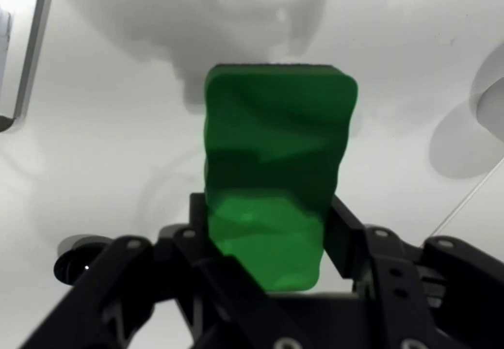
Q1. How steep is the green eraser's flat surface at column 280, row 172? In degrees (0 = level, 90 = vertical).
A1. 9 deg

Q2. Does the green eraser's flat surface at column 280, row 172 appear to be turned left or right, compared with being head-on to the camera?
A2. right

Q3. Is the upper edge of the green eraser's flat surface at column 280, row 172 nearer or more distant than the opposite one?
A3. nearer

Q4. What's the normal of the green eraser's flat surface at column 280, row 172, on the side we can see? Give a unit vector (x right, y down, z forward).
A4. [0.13, 0.38, -0.91]

